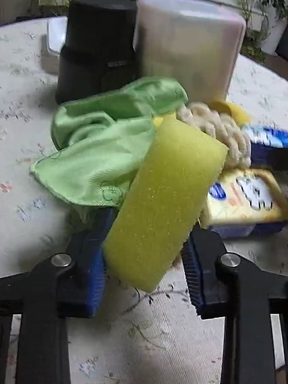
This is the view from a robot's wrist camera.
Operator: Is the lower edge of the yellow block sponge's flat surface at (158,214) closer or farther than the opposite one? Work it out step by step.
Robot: Normal (right, down, forward): [-0.11, 0.11, -0.99]
Result: farther
